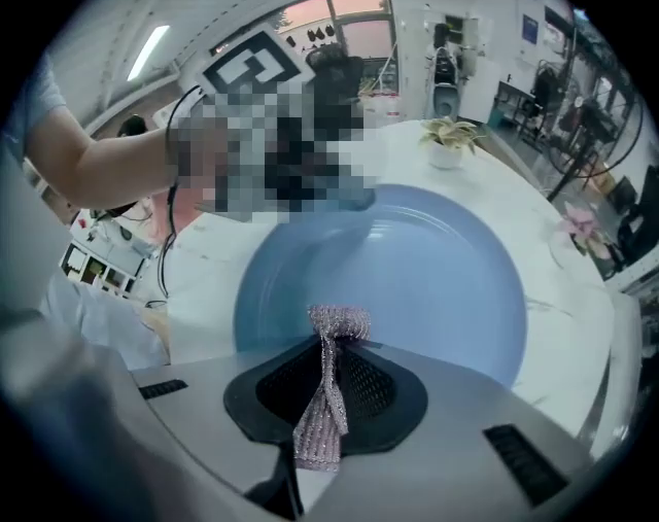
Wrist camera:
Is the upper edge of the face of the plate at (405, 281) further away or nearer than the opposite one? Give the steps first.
Normal (right, down, forward): (-0.25, -0.44, -0.86)
Result: further away
